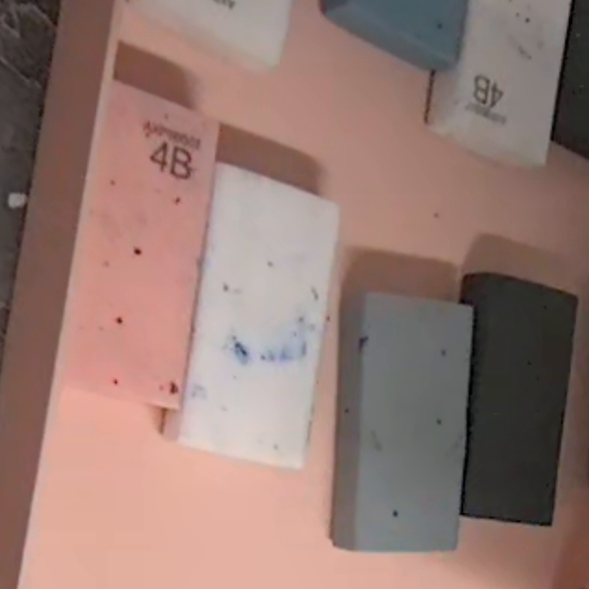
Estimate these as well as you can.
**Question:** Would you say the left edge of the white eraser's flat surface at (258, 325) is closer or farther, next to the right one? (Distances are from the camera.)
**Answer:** closer

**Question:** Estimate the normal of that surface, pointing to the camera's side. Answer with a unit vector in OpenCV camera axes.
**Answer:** x=0.48, y=-0.06, z=-0.87

